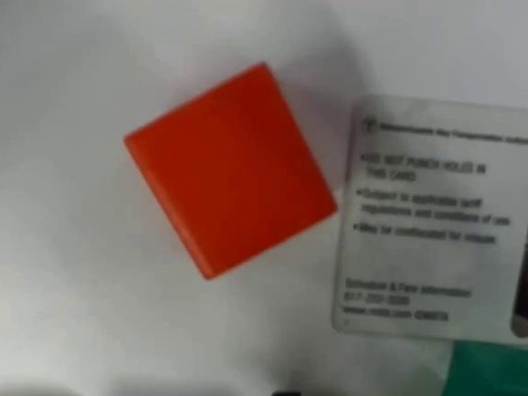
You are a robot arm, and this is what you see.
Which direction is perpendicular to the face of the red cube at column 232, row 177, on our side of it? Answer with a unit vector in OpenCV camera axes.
(-0.05, 0.12, -0.99)
